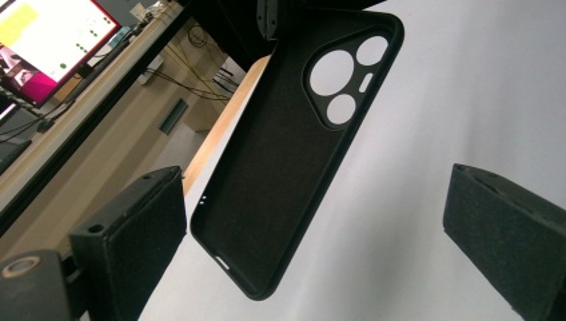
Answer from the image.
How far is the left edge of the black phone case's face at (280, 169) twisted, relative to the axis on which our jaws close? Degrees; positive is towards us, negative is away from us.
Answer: -34
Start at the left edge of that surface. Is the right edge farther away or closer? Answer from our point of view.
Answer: closer
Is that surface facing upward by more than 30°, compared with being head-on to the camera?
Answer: no
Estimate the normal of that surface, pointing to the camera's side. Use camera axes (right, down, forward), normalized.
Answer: x=-0.56, y=-0.26, z=-0.78
